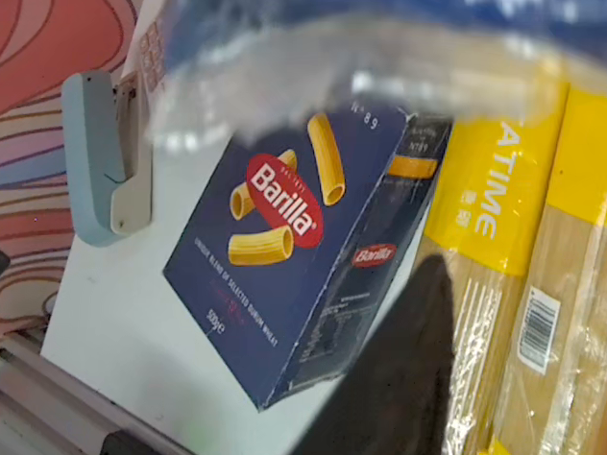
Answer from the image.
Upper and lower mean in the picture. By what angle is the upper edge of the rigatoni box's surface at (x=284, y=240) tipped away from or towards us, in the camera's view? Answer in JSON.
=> {"direction": "towards", "degrees": 1}
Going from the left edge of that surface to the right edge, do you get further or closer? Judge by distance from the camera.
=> closer
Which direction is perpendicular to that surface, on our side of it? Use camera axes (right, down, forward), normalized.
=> [-0.72, 0.00, -0.69]
